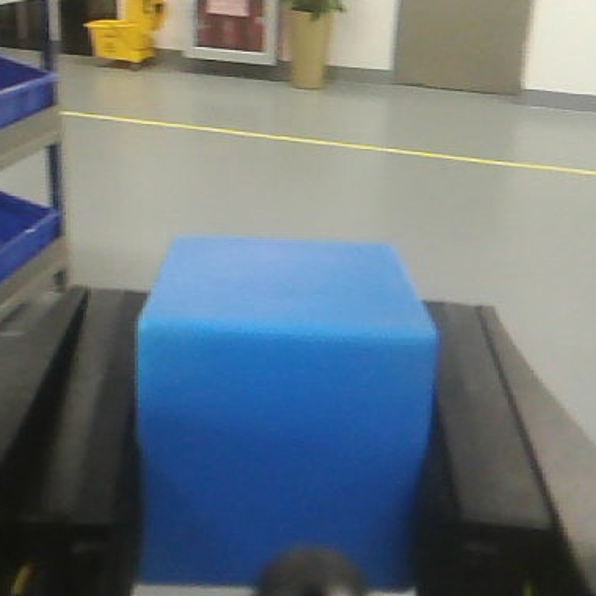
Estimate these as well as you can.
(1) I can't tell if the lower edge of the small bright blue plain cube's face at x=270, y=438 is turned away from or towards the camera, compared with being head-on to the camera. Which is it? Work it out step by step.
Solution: Normal (right, down, forward): [0.06, 0.41, -0.91]
Result: Away from the camera.
